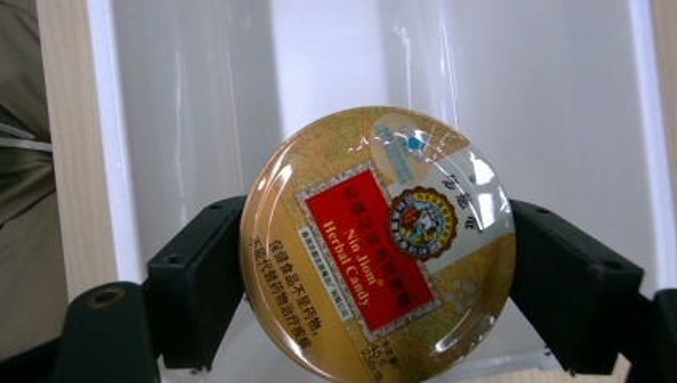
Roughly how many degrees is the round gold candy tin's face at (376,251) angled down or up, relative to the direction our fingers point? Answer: 20° up
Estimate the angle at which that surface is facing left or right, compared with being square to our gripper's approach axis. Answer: 2° right
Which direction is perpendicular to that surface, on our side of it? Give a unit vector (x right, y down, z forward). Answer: x=0.03, y=-0.03, z=-1.00
